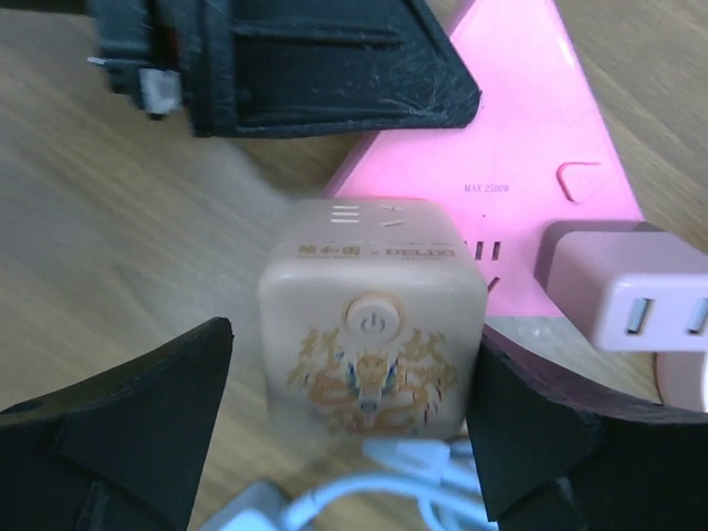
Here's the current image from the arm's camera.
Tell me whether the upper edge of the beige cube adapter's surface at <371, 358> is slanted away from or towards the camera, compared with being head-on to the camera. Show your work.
Normal (right, down, forward): [0.00, 0.39, -0.92]
Result: towards
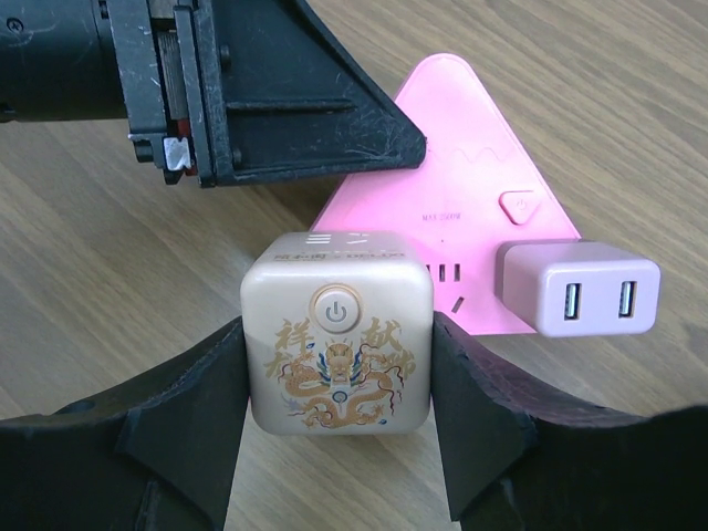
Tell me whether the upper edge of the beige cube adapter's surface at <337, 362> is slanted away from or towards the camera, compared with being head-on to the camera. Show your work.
Normal (right, down, forward): [0.00, 0.16, -0.99]
Result: towards
